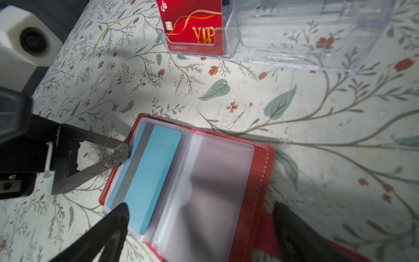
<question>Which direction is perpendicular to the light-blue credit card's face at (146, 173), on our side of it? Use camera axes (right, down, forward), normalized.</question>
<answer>x=-0.36, y=-0.32, z=-0.88</answer>
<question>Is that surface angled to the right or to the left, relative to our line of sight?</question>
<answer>left</answer>
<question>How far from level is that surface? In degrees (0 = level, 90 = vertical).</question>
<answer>1°</answer>
